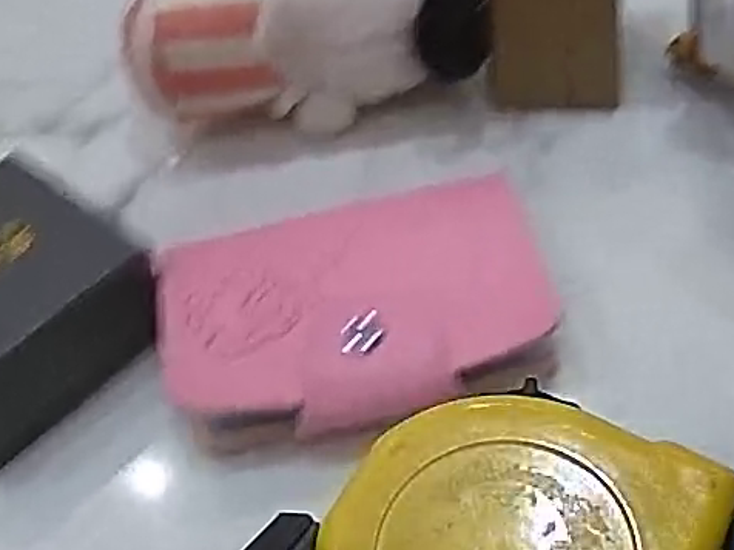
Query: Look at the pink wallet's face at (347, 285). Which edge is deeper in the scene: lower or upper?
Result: upper
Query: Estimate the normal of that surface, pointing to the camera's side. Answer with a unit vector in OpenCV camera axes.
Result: (-0.12, -0.72, -0.68)
